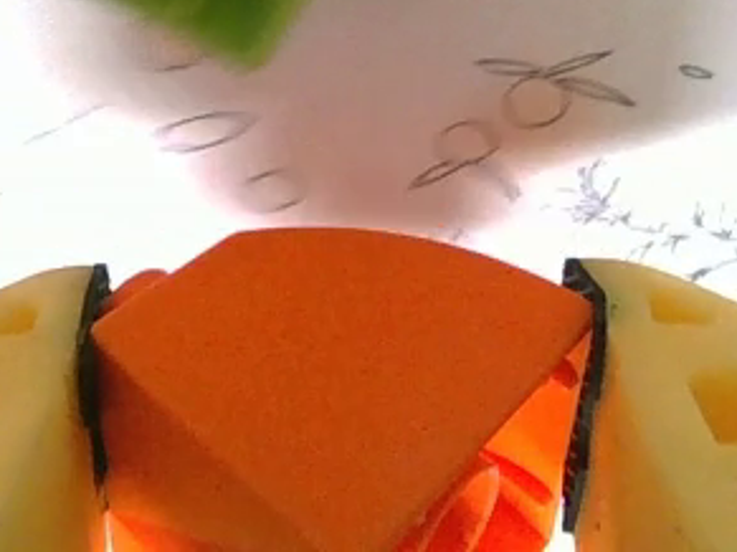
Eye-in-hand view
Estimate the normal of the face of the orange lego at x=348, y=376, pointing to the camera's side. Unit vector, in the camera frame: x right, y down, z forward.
[0.05, -0.75, -0.66]
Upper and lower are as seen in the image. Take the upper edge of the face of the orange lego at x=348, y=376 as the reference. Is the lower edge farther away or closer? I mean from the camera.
Closer
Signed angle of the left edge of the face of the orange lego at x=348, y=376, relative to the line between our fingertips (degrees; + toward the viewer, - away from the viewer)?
3
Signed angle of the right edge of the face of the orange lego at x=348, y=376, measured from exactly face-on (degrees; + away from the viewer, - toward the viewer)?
3
